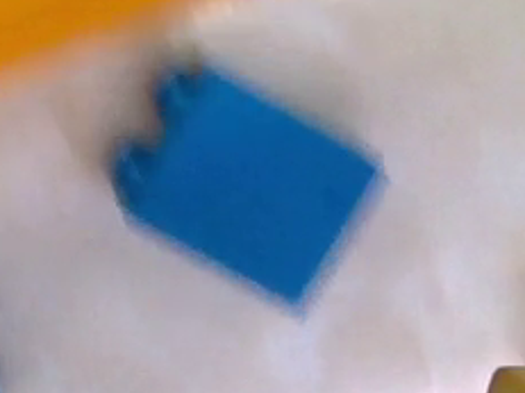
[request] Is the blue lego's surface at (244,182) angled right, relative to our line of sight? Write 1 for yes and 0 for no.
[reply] 1
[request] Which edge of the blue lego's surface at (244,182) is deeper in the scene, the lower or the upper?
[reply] Lower.
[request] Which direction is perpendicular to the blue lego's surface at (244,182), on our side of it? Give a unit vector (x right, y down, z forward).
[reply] (0.19, 0.26, -0.95)
